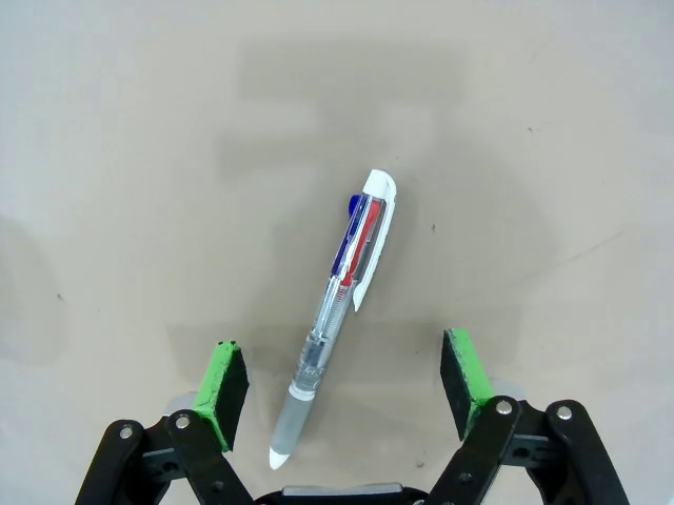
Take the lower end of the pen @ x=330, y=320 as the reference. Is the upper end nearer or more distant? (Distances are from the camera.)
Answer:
Nearer.
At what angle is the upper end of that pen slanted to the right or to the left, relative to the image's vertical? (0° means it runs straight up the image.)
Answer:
Right by 22°.
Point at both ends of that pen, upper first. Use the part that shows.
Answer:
x=388, y=173 and x=270, y=467
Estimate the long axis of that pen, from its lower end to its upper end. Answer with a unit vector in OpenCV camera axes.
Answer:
x=0.34, y=-0.90, z=-0.27
